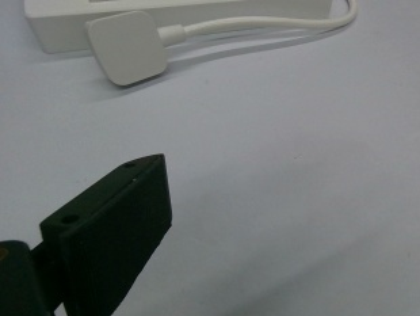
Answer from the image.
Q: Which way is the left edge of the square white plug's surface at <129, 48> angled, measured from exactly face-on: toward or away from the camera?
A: Toward the camera.
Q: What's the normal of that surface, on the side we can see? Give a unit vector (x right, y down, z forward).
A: x=0.43, y=0.36, z=-0.83
